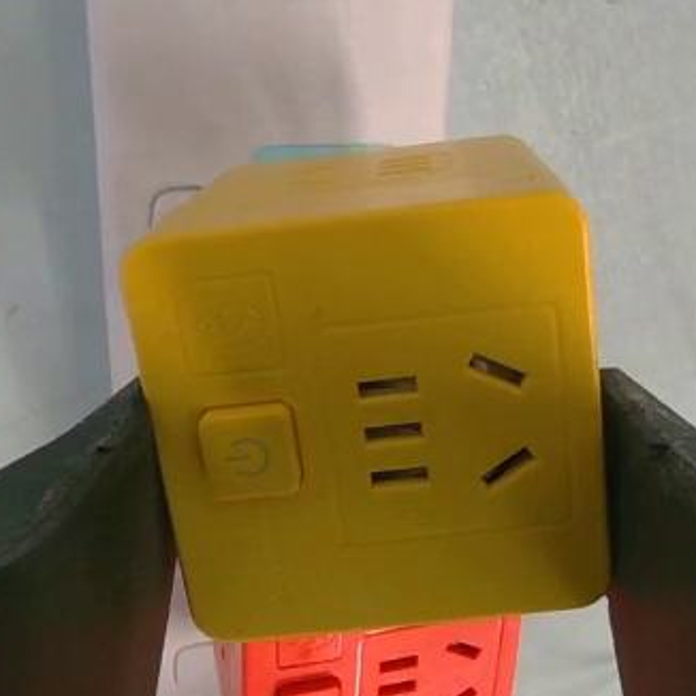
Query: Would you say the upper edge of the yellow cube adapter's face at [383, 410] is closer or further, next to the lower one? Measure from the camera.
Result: closer
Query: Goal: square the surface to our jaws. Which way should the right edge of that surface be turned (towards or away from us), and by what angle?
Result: turn it 1 degree towards us
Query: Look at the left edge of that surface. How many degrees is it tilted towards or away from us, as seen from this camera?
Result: 0 degrees
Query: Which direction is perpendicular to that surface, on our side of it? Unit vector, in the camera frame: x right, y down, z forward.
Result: [-0.04, 0.31, -0.95]
